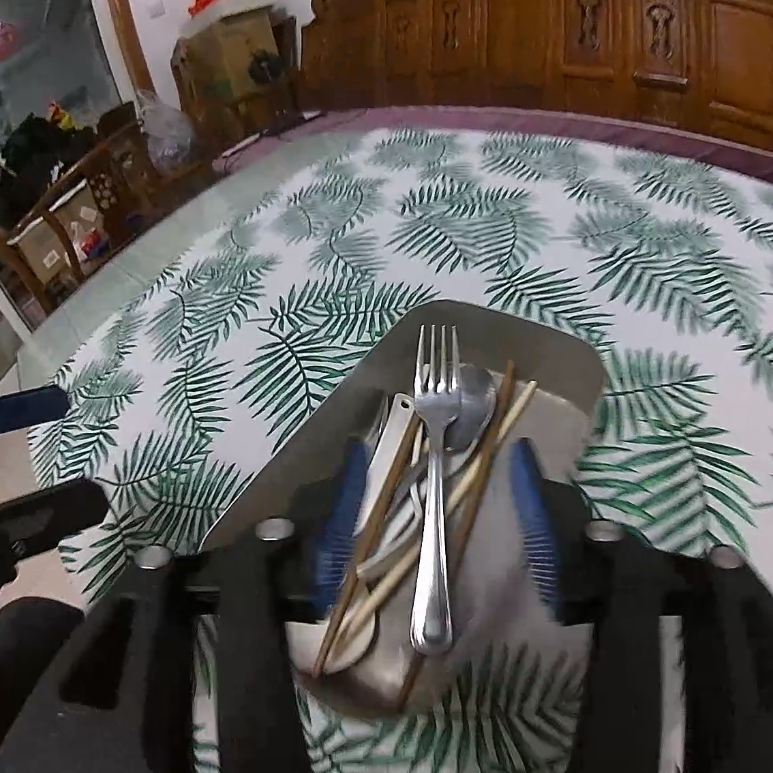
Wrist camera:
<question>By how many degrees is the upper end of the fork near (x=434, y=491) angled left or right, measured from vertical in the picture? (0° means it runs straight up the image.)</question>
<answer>right by 2°</answer>
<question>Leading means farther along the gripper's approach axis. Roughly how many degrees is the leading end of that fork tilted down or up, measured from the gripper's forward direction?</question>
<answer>up by 41°</answer>
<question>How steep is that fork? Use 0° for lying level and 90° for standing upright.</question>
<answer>11°</answer>
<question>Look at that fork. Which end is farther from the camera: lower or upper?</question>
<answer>upper</answer>
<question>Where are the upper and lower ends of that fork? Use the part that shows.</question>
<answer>(x=439, y=325) and (x=430, y=654)</answer>
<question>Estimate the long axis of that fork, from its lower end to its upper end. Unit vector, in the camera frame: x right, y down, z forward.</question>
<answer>(0.09, -0.88, 0.47)</answer>
